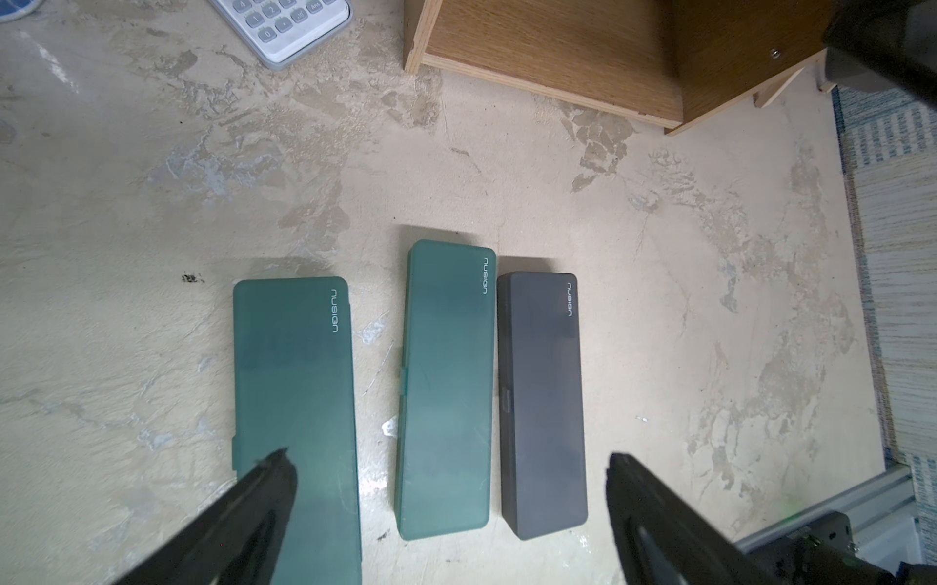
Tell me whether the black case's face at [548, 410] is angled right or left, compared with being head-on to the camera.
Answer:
right
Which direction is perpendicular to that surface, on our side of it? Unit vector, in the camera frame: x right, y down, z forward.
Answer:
(0.38, -0.07, -0.92)
